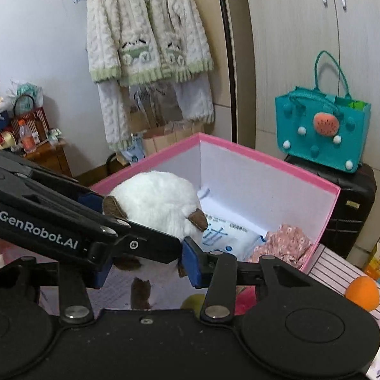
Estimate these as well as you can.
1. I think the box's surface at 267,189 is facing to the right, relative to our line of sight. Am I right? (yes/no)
no
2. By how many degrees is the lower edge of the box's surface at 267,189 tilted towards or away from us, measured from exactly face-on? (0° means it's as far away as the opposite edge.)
away by 28°
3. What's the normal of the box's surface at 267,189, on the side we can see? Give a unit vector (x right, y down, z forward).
[-0.70, 0.42, -0.57]
